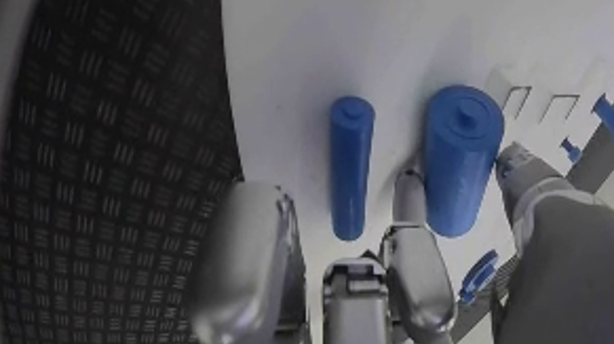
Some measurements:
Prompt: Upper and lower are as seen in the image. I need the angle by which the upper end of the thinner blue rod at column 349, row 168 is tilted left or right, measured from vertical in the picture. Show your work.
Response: Ends: upper column 354, row 97; lower column 347, row 239
Result: Right by 3 degrees.

